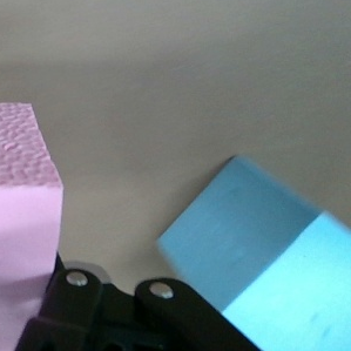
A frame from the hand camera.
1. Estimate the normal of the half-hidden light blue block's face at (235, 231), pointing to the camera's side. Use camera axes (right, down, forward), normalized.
(-0.65, -0.52, -0.55)
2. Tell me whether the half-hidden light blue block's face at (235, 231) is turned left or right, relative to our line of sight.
left
